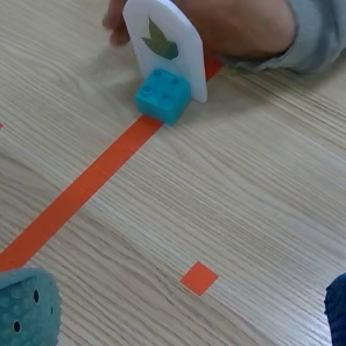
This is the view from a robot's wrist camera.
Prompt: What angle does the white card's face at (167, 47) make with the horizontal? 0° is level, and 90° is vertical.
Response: 84 degrees.

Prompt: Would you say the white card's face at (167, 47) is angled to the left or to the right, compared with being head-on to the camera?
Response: Left.

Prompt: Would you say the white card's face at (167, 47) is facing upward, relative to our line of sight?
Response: No.

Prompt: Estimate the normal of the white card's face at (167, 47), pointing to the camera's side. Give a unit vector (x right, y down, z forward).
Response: x=-0.45, y=0.81, z=-0.38

